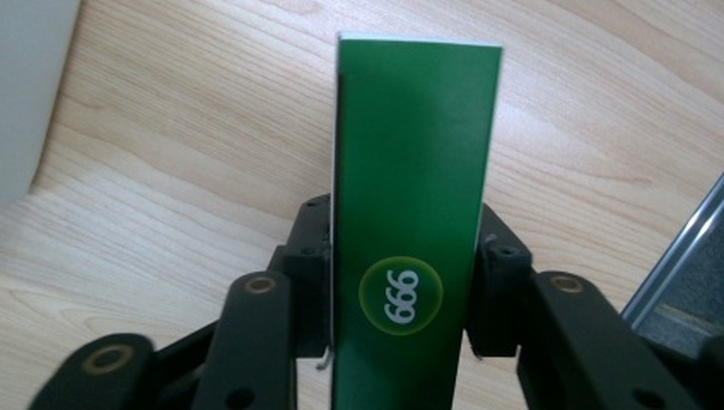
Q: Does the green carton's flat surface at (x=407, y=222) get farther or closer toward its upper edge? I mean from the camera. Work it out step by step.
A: Normal (right, down, forward): (0.00, 0.28, -0.96)
Result: closer
